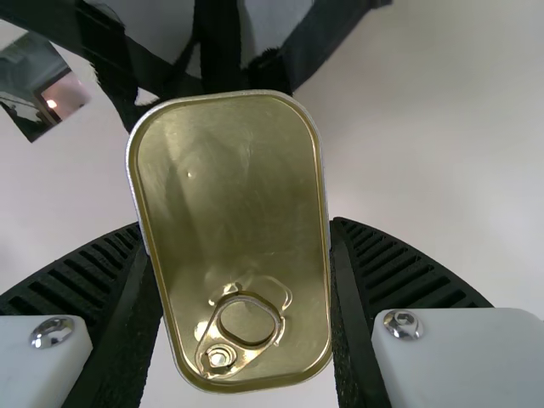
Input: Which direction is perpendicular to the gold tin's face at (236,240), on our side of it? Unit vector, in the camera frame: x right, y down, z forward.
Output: [0.08, 0.14, -0.99]
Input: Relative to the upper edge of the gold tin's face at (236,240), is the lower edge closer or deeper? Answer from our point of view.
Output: Deeper.
